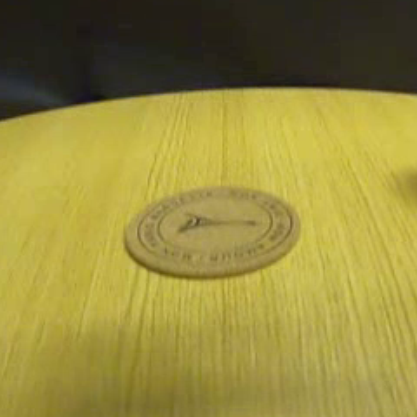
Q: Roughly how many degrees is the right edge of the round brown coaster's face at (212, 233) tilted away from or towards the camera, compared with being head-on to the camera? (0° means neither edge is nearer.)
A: Towards the camera by 6°
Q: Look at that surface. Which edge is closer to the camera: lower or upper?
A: The lower edge
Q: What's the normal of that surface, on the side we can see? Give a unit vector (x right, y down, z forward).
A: (-0.06, -0.86, -0.50)
